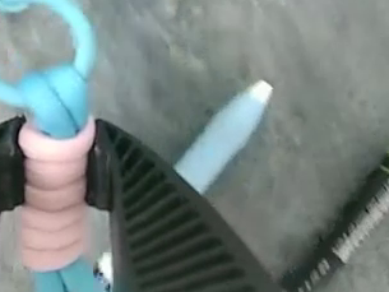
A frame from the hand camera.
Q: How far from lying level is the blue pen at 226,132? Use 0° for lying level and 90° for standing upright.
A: 4°.
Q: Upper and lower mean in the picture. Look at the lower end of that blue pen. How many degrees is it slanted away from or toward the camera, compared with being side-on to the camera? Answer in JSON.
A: {"direction": "toward", "degrees": 4}
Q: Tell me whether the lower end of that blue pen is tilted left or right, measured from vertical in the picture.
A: Left.
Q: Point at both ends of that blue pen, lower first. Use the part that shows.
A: 187,182 and 266,82
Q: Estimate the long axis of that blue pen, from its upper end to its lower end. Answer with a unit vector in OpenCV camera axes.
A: [-0.63, 0.78, -0.02]
